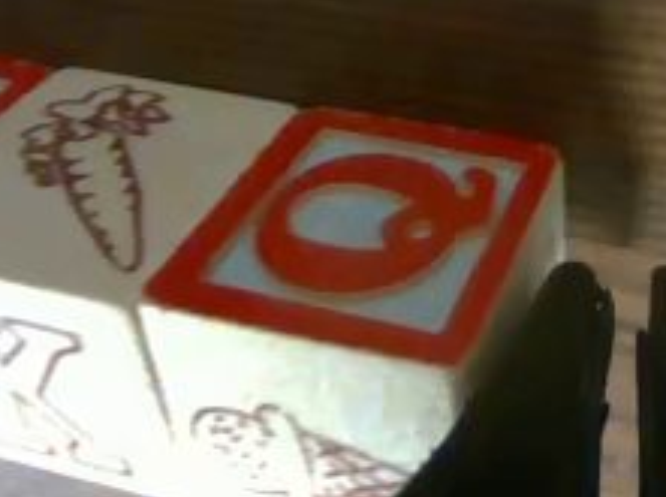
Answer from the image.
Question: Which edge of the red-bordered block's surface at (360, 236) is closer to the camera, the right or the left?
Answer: the right edge

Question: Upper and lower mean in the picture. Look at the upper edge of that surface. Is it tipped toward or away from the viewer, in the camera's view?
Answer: away from the viewer

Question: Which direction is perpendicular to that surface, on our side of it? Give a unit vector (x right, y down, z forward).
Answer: [-0.15, -0.67, -0.73]

